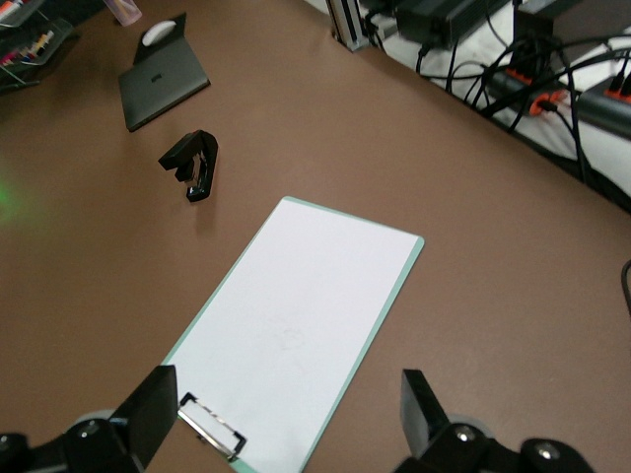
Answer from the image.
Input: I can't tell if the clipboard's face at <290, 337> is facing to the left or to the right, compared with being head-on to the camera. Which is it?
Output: left
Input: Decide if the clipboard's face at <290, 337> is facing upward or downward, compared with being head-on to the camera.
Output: up
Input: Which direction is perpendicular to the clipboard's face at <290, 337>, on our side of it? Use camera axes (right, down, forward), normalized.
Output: x=-0.33, y=-0.56, z=-0.76
